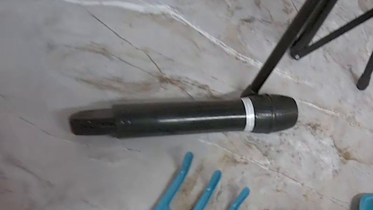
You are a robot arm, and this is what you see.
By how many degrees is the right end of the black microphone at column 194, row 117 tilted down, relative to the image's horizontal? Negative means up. -3
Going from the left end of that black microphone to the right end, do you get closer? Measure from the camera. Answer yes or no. No.
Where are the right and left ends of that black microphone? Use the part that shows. column 297, row 112 and column 69, row 124
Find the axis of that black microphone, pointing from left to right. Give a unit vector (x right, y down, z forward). [0.99, -0.07, 0.15]
